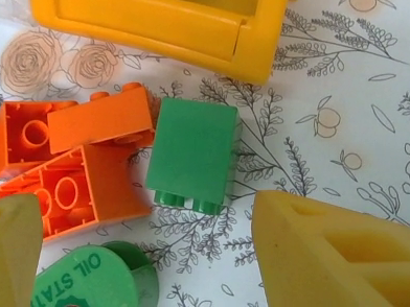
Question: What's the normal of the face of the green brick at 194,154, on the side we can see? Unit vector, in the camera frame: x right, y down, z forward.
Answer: [-0.15, -0.14, -0.98]

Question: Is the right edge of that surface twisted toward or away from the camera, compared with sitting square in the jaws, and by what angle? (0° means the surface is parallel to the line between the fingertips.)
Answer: Toward by 16°.

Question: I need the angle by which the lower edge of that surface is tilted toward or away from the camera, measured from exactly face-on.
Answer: Toward by 8°.

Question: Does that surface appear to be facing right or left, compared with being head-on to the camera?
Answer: Left.

